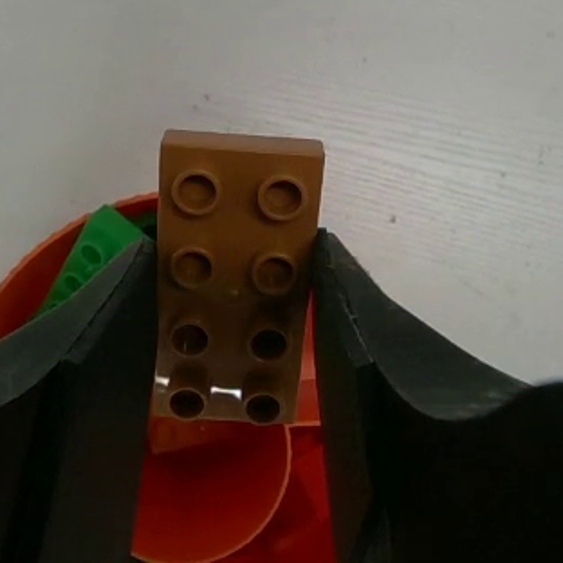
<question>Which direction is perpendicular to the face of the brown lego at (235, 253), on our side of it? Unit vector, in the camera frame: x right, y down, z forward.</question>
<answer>[0.02, 0.44, -0.90]</answer>
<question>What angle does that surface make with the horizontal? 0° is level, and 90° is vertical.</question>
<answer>24 degrees</answer>
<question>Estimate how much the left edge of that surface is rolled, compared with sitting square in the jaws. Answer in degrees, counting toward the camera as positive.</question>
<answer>0</answer>
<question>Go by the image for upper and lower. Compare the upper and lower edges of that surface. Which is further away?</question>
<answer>lower</answer>
